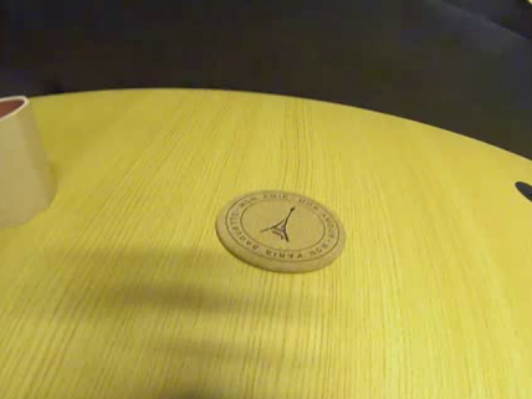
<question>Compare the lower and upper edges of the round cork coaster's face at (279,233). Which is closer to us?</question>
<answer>The lower edge</answer>
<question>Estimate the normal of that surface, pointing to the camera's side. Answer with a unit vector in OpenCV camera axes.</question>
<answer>(0.07, -0.82, -0.57)</answer>
